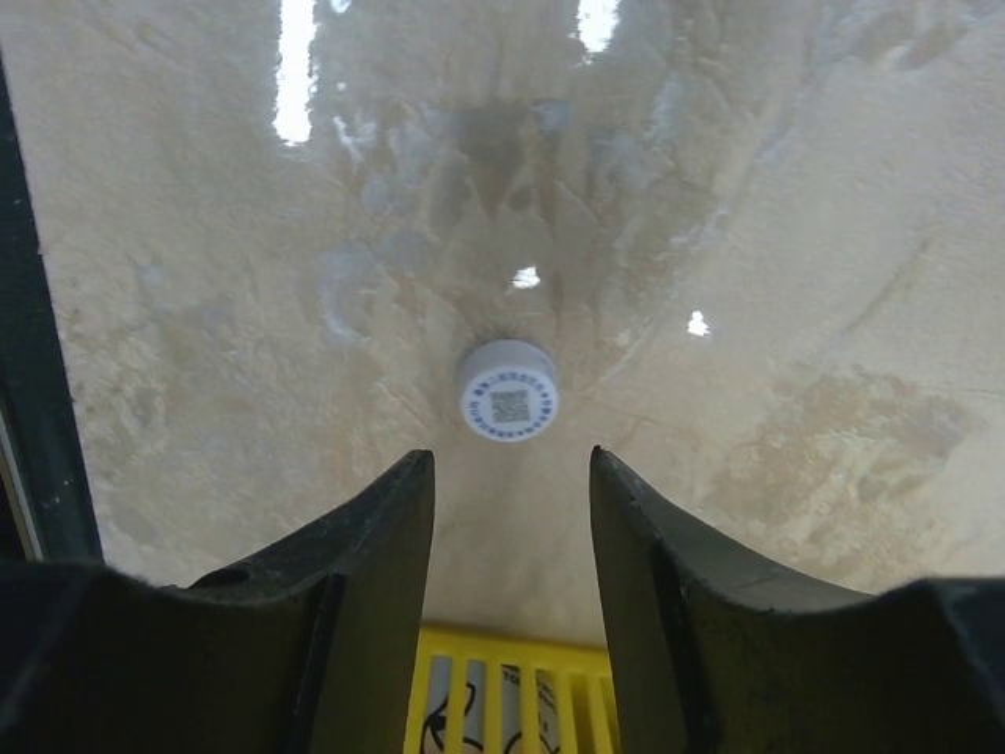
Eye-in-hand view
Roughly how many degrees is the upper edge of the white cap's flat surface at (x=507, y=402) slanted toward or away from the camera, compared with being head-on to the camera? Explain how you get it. Normal (right, down, forward): [-0.01, 0.51, -0.86]
Result: toward the camera by 33°
